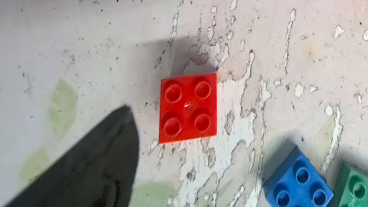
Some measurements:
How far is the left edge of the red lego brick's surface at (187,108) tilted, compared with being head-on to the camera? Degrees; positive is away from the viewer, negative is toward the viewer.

2

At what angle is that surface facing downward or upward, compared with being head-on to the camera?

Downward by 7°.

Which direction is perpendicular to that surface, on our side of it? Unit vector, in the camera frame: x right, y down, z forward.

x=-0.05, y=0.11, z=-0.99

